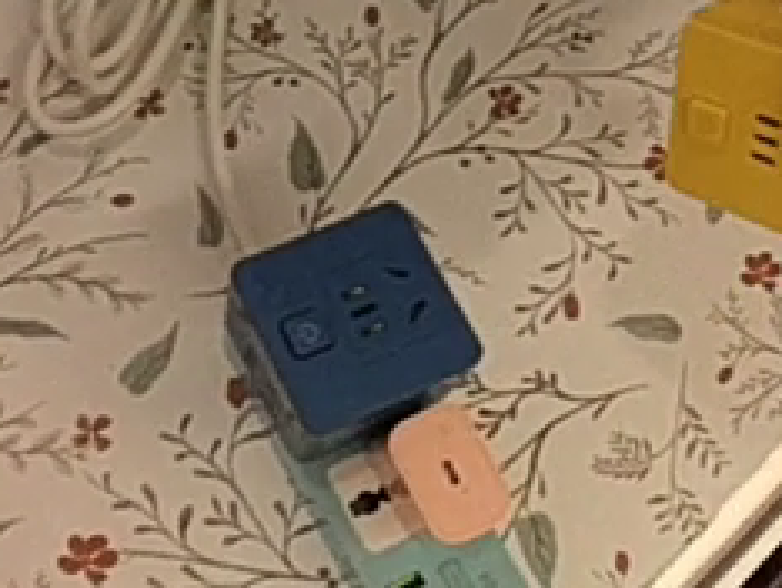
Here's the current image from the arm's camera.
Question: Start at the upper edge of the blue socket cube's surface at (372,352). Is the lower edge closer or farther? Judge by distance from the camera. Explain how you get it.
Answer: Normal (right, down, forward): (0.15, -0.29, -0.94)
Result: closer

